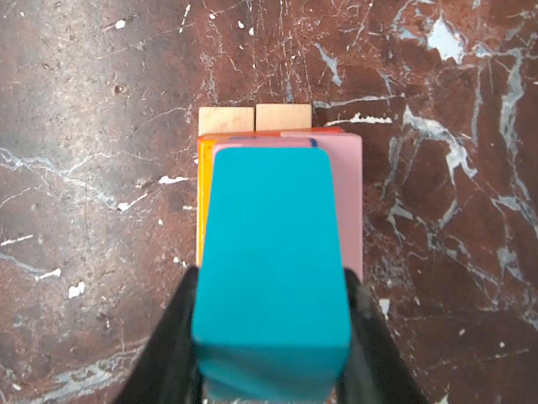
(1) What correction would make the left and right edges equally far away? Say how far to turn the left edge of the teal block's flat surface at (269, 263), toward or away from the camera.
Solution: turn it away from the camera by 1 degree
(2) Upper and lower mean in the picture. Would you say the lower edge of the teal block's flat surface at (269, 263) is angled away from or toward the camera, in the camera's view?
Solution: toward
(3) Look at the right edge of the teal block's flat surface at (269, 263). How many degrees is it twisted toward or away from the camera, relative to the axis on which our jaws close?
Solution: 0 degrees
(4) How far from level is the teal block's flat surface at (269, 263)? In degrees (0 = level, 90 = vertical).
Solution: 46 degrees
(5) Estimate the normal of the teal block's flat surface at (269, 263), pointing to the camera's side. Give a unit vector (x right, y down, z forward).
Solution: (0.02, -0.54, -0.84)
